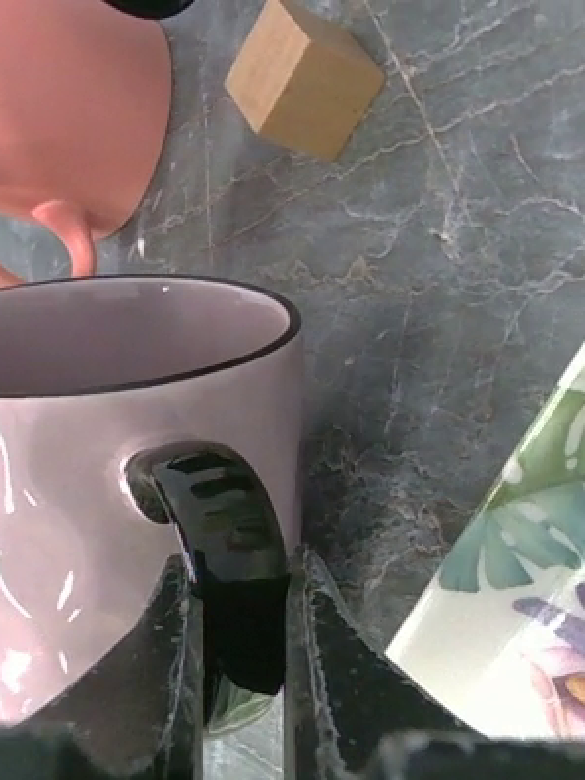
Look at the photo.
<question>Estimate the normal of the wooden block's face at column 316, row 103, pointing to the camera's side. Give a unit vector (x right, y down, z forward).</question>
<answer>[0.36, 0.72, -0.60]</answer>
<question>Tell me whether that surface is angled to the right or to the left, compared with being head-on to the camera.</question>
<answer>To the right</answer>
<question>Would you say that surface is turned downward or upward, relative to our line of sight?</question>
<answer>Downward</answer>
